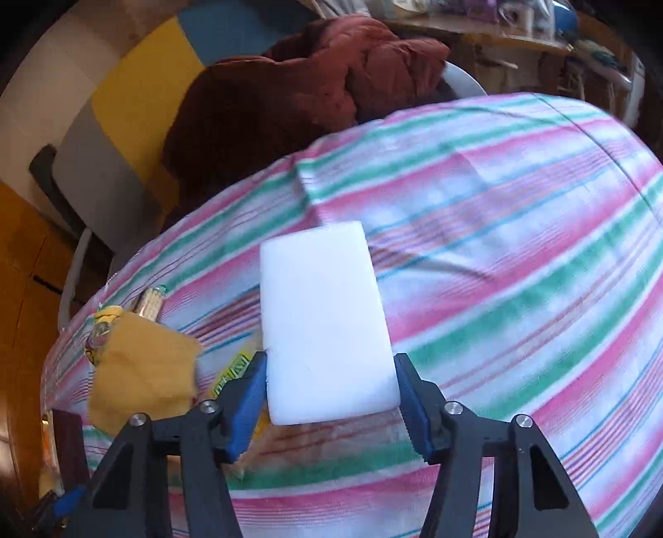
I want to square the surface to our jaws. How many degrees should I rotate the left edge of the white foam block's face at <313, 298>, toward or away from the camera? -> Turn it toward the camera by 7 degrees
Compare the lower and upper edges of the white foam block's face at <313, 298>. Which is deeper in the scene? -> The upper edge
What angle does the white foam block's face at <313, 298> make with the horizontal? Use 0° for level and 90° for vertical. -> 12 degrees
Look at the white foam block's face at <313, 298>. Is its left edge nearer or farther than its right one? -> Farther
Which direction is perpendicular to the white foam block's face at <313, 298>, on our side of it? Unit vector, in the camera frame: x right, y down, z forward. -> x=-0.11, y=-0.53, z=-0.84
